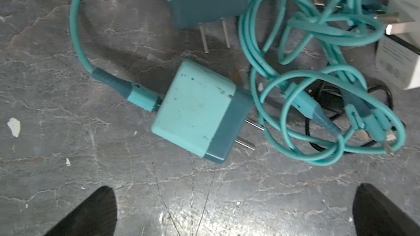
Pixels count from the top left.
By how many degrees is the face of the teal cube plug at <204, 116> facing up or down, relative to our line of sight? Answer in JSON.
{"direction": "down", "degrees": 14}
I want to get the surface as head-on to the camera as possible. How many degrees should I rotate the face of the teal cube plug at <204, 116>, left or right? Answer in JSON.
{"turn": "left", "degrees": 3}
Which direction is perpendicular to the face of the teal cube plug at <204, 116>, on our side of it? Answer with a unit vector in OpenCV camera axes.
x=0.08, y=0.24, z=-0.97
